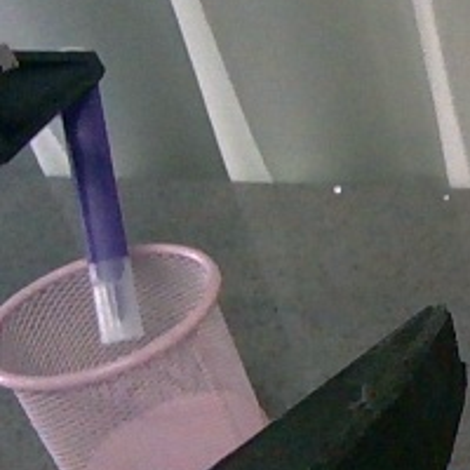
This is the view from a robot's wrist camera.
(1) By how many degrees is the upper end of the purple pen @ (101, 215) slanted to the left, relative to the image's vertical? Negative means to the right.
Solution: 10
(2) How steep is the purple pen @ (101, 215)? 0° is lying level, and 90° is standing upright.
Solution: 75°
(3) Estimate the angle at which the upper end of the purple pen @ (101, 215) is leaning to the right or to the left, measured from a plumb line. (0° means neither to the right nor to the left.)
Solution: Right by 8°
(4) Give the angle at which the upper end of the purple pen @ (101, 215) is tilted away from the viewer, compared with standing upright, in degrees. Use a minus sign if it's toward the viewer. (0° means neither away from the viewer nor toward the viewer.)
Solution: -13
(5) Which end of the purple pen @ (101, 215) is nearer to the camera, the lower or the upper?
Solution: Upper
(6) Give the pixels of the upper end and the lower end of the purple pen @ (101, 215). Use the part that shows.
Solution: (79, 89) and (122, 341)
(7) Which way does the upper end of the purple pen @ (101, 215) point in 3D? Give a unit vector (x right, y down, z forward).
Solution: x=-0.07, y=-0.76, z=-0.65
